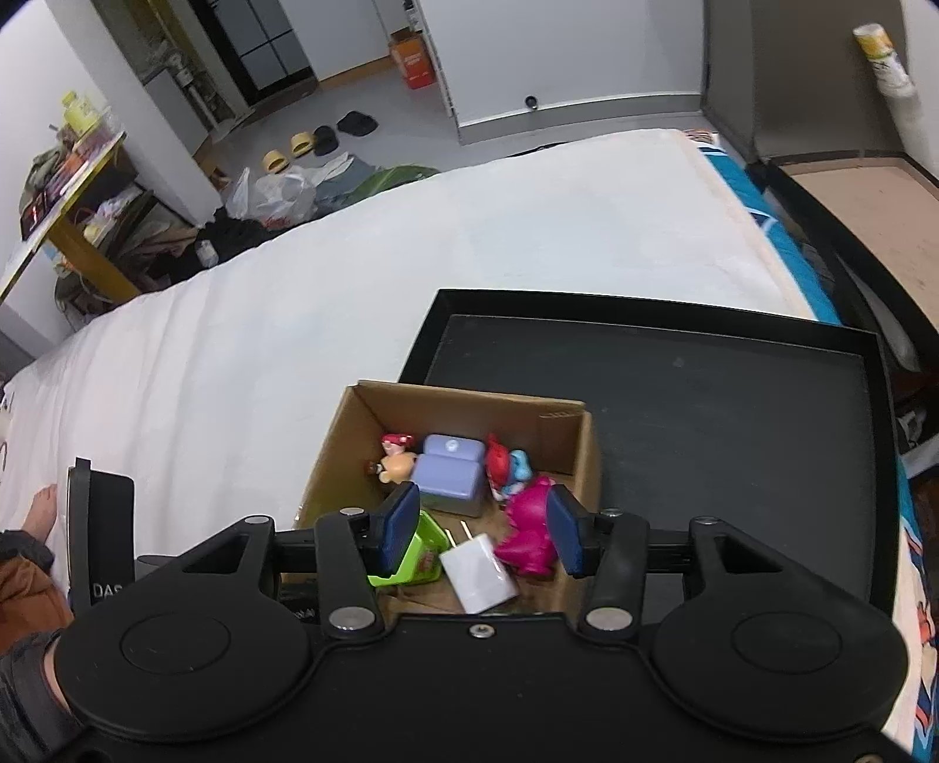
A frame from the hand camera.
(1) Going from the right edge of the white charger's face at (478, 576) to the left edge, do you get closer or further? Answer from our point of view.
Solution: Further.
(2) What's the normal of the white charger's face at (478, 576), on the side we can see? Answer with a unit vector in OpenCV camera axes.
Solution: x=-0.31, y=-0.41, z=-0.86
